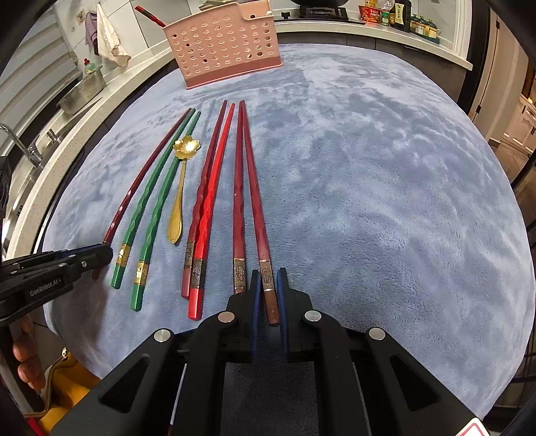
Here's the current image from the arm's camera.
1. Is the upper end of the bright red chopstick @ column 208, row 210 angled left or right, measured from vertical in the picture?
Right.
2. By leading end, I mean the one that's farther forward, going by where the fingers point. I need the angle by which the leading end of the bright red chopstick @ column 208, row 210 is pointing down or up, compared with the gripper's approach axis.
47° up.
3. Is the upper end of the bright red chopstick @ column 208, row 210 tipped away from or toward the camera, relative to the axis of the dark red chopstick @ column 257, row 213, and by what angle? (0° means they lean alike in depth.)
5° toward.
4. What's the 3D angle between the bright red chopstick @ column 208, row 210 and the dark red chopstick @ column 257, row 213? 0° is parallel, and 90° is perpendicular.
9°.
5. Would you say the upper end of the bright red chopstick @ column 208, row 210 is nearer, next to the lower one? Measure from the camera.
No.
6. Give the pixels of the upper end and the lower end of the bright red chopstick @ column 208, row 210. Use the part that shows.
column 233, row 103 and column 194, row 320
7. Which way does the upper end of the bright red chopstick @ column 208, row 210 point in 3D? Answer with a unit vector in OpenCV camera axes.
[0.01, -0.86, 0.51]
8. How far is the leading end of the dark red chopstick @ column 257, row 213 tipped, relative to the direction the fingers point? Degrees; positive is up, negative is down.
45
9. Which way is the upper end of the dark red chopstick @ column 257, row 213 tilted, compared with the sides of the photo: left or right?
Left.
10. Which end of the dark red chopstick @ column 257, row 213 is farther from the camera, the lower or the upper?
Upper.
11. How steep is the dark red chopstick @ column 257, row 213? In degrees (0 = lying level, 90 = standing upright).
1°.
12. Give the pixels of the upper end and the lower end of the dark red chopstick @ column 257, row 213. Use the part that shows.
column 243, row 100 and column 274, row 325
